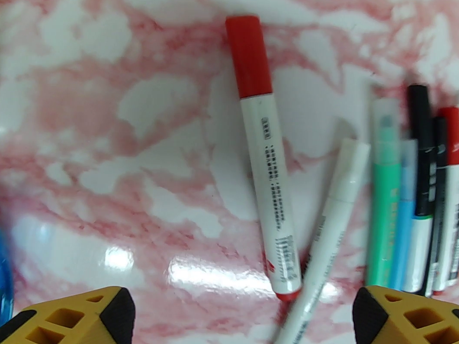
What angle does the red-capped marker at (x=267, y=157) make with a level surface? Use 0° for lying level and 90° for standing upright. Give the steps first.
Ends: upper (x=241, y=14); lower (x=287, y=301)
Axis, lower to upper (right, down, forward): x=-0.18, y=-0.97, z=-0.19
Up: x=0.12, y=0.18, z=-0.98
Result: 0°
